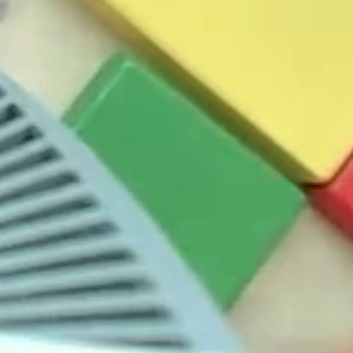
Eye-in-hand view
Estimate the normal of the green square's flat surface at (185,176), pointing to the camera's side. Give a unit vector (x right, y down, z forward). [0.37, -0.02, -0.93]
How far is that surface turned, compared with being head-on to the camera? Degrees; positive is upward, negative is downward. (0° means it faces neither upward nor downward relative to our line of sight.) 1
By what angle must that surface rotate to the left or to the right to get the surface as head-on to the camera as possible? turn it 22° left
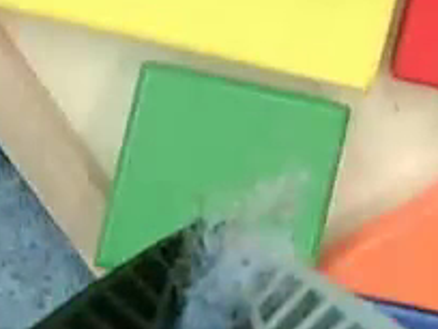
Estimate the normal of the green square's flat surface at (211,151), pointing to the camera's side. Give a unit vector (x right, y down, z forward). [-0.09, 0.26, -0.96]
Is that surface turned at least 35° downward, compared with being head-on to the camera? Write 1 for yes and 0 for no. 0
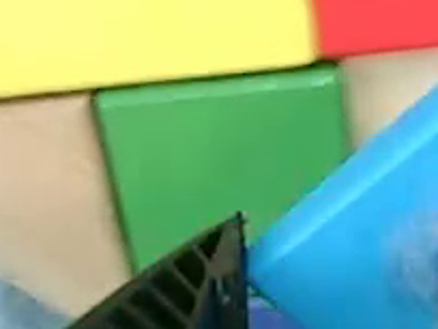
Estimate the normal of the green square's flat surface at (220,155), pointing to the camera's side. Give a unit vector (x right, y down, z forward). [-0.14, 0.46, -0.88]
